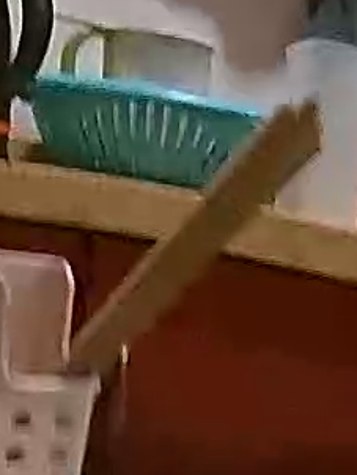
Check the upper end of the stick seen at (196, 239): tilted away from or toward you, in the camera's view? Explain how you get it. Ends: upper (318, 105); lower (72, 375)
Axis, lower to upper (right, down, forward): [0.66, -0.73, -0.20]
Result: toward
